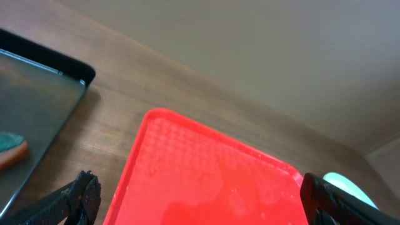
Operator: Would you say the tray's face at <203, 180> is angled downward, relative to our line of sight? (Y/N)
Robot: N
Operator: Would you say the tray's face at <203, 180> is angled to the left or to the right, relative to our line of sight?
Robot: To the right.
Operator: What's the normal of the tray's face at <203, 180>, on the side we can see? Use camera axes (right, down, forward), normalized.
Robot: [0.50, -0.66, -0.56]
